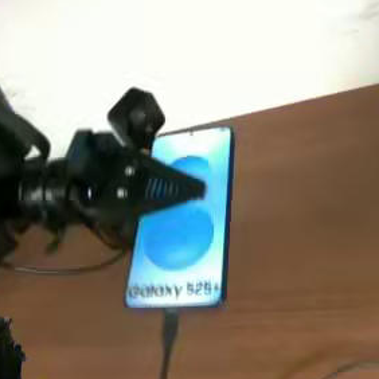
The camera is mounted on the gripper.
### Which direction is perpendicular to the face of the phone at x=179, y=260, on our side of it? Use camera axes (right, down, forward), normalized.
[-0.32, -0.51, -0.79]

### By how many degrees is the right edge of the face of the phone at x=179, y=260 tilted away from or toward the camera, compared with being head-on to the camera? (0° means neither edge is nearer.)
22 degrees toward the camera

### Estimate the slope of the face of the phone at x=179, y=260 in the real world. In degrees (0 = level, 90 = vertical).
10 degrees

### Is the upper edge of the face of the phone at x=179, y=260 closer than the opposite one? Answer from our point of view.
no

